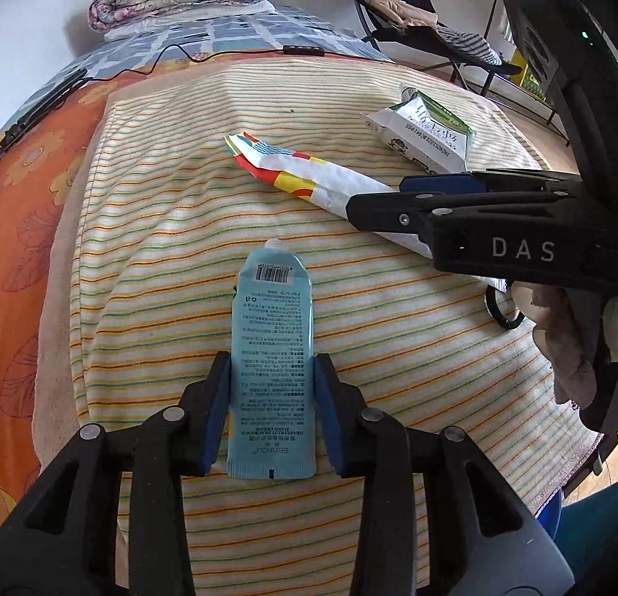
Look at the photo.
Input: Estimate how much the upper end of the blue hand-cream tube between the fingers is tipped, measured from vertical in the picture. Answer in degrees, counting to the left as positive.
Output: 1
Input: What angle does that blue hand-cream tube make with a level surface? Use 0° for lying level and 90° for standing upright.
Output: 4 deg
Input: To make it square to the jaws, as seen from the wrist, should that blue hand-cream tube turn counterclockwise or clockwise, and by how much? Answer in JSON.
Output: {"turn": "CW", "degrees": 1}
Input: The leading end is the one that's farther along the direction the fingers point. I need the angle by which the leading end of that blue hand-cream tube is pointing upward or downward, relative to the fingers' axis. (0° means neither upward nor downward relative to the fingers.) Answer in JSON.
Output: {"direction": "up", "degrees": 54}
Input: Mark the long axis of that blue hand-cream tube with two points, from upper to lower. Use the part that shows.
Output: (x=270, y=240) and (x=273, y=480)
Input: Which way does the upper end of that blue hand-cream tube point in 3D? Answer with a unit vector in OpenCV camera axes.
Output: x=-0.06, y=-0.95, z=0.32
